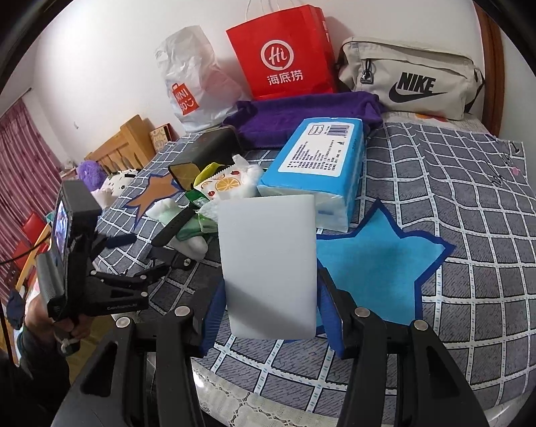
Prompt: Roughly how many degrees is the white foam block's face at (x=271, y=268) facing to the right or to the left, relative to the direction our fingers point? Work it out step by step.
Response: Normal (right, down, forward): x=-0.18, y=-0.09, z=-0.98
Fingers: x=0.02, y=-0.23, z=0.97
Result: 10 degrees left

